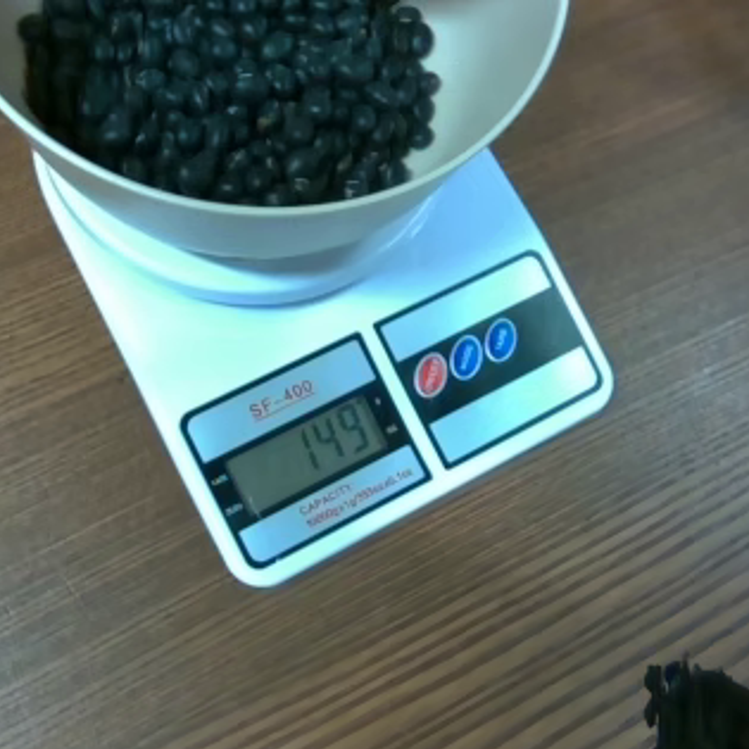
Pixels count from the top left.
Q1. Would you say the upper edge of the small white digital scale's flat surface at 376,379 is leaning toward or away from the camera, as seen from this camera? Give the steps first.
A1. Normal (right, down, forward): (0.22, -0.19, -0.96)
Result: away

